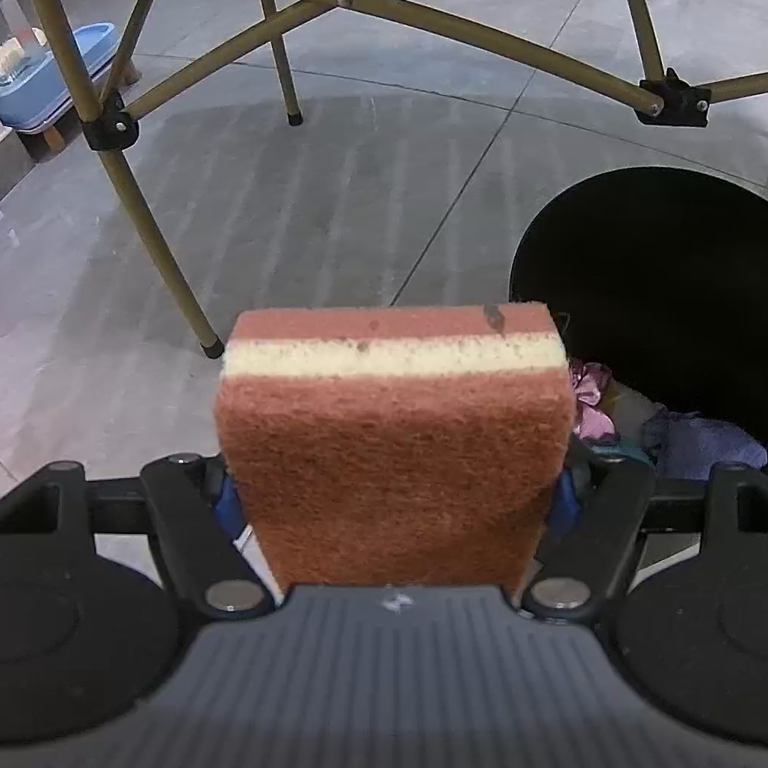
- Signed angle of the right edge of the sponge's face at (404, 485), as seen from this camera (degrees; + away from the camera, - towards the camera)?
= 3
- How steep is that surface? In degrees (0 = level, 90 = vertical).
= 67°
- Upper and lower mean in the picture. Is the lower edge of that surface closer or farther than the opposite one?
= farther
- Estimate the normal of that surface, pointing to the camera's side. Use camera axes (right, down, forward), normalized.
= x=0.01, y=0.62, z=-0.79
